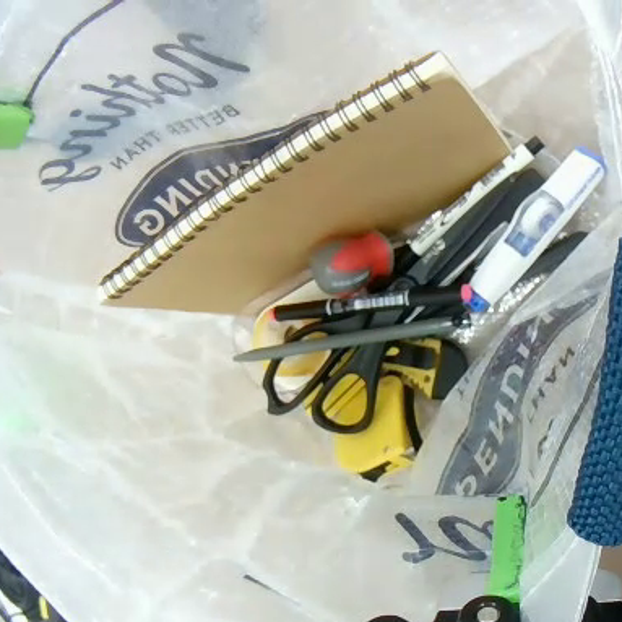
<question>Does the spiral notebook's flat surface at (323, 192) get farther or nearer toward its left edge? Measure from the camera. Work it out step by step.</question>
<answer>Normal (right, down, forward): [0.29, 0.90, -0.32]
Result: nearer</answer>
